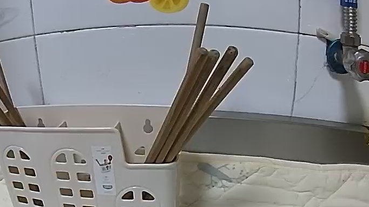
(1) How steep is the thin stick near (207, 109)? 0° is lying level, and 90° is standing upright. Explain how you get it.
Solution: Ends: lower (164, 161); upper (250, 58)
Axis, upper to lower (right, down, forward): [-0.53, 0.70, 0.48]
Up: [0.01, -0.96, -0.29]
Result: 54°.
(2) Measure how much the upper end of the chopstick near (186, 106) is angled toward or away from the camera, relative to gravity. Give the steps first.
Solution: Ends: upper (214, 49); lower (158, 163)
Axis, lower to upper (right, down, forward): [0.31, -0.65, -0.70]
Up: [0.01, -0.96, -0.29]
Result: 31° toward the camera.
